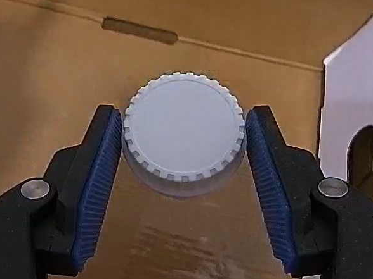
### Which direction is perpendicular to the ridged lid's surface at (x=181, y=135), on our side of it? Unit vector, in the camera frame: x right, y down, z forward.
[0.01, -0.33, -0.94]

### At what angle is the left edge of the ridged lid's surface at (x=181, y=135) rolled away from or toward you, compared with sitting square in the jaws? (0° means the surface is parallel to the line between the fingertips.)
0°

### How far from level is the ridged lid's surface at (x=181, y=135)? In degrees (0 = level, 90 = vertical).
13°

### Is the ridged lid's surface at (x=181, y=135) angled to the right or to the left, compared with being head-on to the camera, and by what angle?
0°

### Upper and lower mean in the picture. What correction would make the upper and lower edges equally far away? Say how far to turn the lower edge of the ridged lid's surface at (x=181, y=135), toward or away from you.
turn it away from me by 20°

